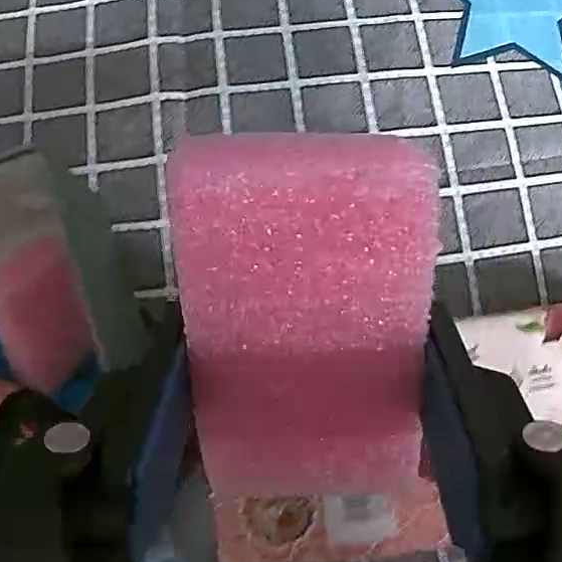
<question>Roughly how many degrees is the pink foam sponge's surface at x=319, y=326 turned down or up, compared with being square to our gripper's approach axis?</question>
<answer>1° down</answer>
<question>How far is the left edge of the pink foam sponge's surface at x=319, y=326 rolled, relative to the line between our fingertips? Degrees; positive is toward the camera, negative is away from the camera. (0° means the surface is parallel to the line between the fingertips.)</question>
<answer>3</answer>
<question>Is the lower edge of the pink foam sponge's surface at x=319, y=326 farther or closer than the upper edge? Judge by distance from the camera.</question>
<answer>farther</answer>
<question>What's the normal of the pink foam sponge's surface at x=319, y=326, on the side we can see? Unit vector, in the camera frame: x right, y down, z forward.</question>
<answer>[0.03, 0.46, -0.89]</answer>
